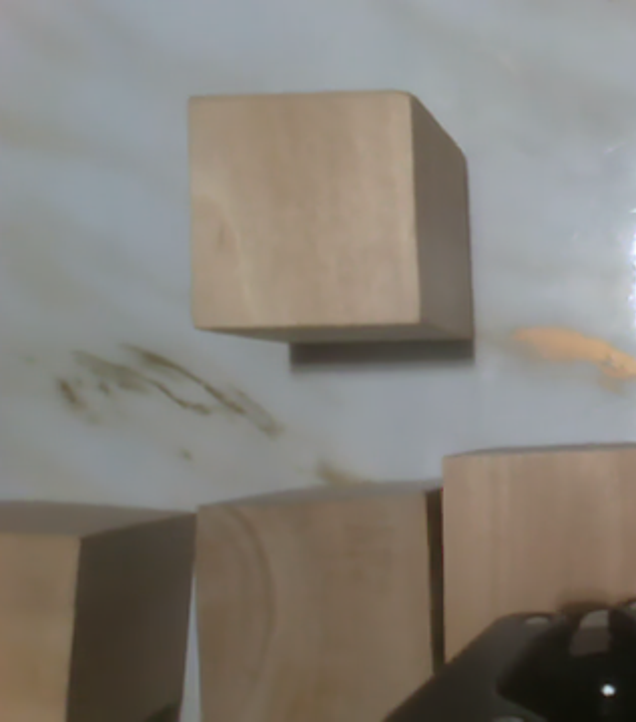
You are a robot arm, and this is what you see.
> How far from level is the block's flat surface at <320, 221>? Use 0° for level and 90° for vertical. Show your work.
Normal (right, down, forward): (-0.35, -0.04, -0.94)
Up: (-0.38, -0.05, -0.93)
Result: 2 degrees
